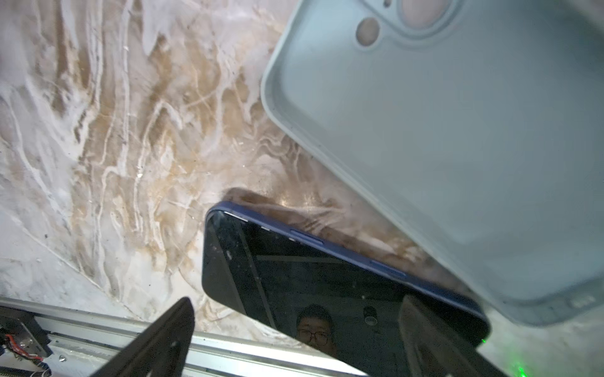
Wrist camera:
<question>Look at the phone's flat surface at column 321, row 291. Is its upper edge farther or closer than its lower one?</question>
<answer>Closer.</answer>
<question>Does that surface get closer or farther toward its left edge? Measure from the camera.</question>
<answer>Farther.</answer>
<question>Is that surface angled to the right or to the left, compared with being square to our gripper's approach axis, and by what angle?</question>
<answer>15° left.</answer>
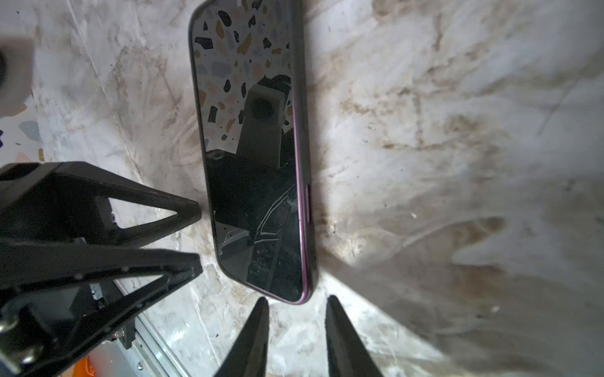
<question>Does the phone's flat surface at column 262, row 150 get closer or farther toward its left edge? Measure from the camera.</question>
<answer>Farther.</answer>
